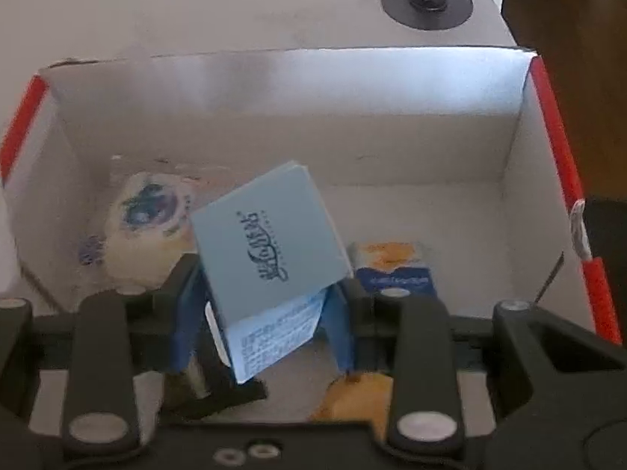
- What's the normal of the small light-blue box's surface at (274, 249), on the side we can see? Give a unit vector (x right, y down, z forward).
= [-0.05, -0.36, -0.93]
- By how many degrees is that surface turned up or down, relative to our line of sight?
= up by 20 degrees
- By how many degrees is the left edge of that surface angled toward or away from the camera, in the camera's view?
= away by 7 degrees
